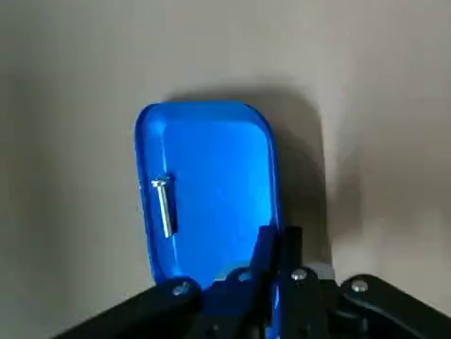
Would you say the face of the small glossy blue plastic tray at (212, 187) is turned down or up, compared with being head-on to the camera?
Down.
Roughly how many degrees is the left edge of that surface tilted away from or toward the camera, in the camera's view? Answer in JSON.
{"direction": "away", "degrees": 34}
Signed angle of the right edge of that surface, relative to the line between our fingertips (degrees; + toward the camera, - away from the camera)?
18
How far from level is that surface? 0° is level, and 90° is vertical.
4°.
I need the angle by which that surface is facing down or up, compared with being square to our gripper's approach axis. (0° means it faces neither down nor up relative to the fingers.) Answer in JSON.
{"direction": "down", "degrees": 3}
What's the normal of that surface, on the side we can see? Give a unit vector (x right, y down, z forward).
(-0.50, 0.30, -0.81)
